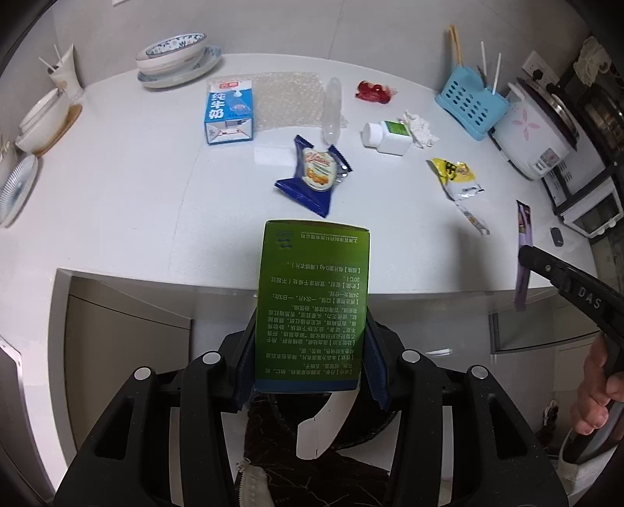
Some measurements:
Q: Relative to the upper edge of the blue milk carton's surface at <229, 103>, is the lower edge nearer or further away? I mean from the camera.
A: nearer
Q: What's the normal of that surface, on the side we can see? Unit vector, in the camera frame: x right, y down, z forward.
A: [0.19, -0.36, -0.91]
